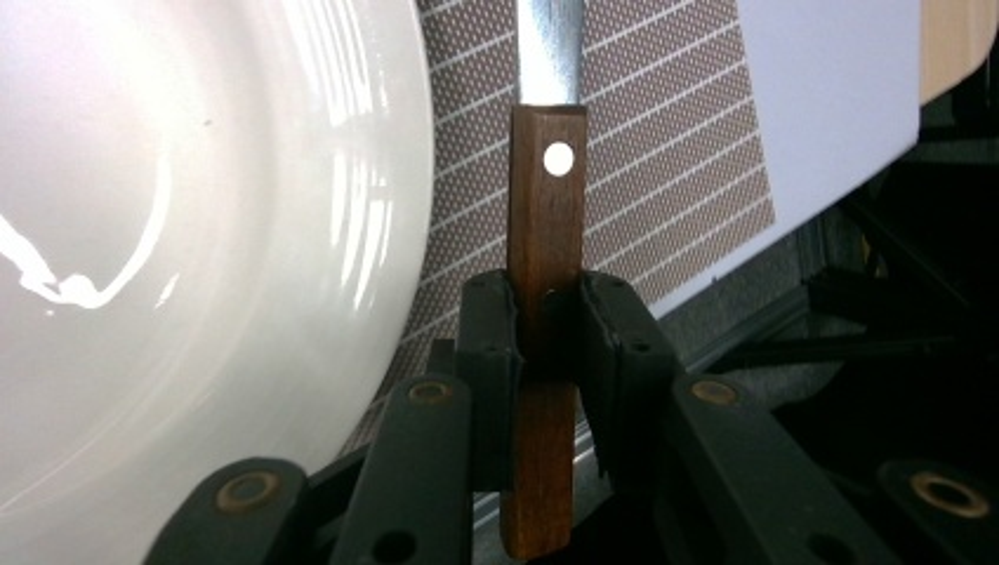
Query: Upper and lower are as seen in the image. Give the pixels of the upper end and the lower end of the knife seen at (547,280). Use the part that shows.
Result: (554,0) and (539,560)
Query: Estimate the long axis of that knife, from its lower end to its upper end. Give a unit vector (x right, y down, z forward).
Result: x=0.01, y=-0.98, z=-0.20
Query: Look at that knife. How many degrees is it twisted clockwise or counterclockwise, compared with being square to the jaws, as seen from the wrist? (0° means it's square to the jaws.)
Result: 0 degrees
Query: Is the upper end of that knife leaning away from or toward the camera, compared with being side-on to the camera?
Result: toward
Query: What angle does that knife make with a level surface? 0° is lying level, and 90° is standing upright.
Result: 4 degrees
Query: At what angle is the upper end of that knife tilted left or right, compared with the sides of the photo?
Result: right by 2 degrees
